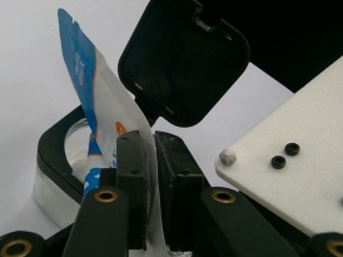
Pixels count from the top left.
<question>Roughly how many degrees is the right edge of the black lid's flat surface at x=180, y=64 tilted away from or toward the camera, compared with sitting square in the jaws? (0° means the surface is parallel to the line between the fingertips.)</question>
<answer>toward by 28°</answer>
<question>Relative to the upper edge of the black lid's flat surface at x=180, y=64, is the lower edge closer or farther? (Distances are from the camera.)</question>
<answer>farther</answer>
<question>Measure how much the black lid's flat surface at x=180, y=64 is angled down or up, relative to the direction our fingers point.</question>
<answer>down by 13°</answer>
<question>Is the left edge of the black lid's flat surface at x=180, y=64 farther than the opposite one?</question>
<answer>yes</answer>
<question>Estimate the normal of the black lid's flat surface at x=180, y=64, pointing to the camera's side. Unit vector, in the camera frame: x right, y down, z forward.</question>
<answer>(-0.32, 0.38, -0.87)</answer>
